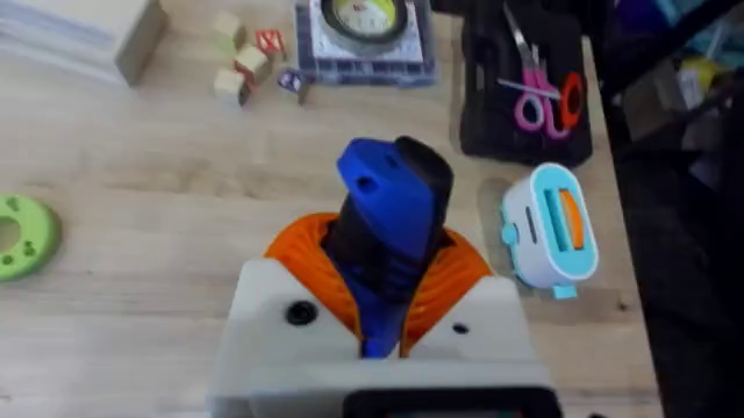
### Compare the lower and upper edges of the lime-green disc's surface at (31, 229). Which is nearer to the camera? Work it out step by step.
Normal (right, down, forward): [0.18, -0.29, -0.94]
Result: lower

